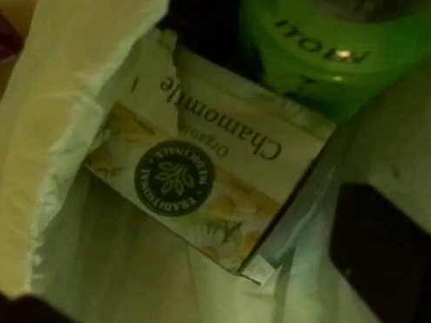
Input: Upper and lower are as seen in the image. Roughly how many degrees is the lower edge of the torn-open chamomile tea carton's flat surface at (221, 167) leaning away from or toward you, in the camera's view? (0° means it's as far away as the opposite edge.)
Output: 13° toward me
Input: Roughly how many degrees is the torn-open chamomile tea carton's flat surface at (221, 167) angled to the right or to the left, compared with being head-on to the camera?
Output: 10° to the left
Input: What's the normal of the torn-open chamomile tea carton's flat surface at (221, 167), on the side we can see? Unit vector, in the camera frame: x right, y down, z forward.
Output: [-0.18, -0.23, -0.96]
